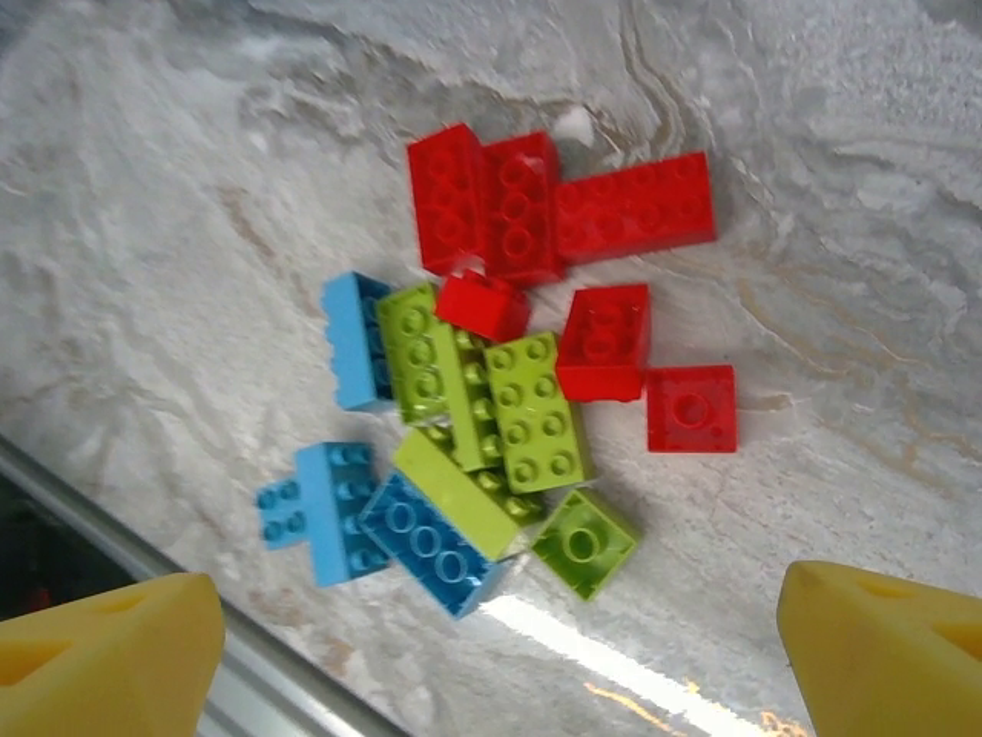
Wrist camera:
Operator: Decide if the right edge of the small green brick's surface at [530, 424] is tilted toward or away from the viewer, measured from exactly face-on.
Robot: toward
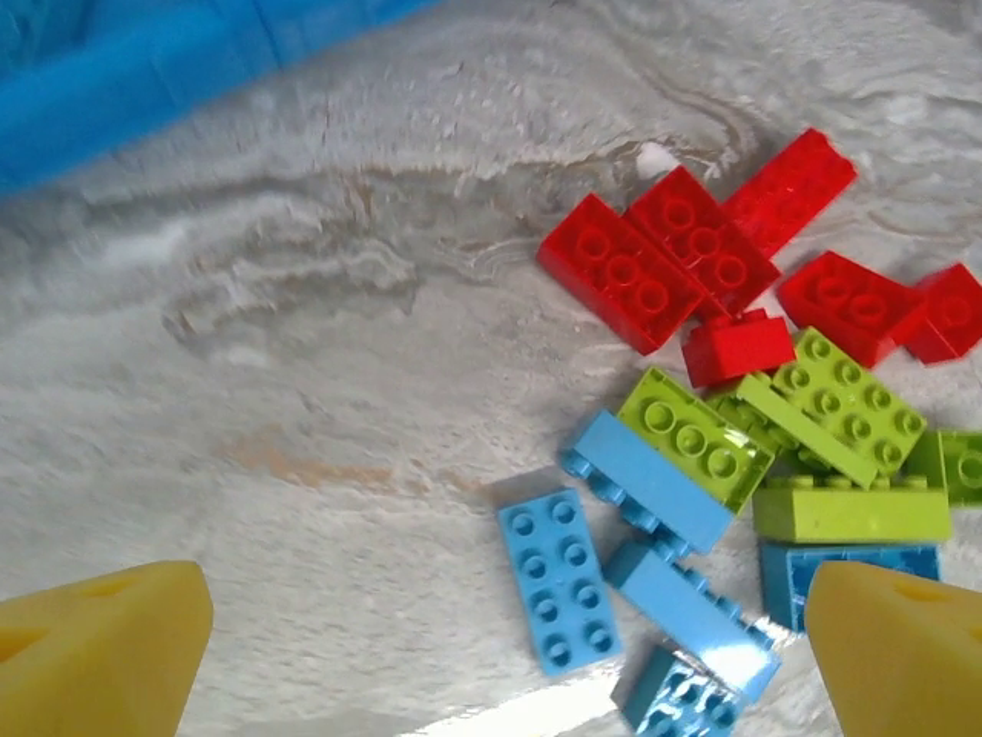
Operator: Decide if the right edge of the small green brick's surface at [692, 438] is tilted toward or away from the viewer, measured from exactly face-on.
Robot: away
